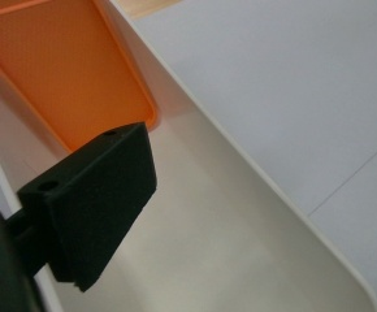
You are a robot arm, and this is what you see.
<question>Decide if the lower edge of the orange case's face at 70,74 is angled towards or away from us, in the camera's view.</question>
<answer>away</answer>
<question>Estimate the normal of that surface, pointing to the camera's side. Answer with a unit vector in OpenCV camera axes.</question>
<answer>(0.33, 0.39, -0.86)</answer>
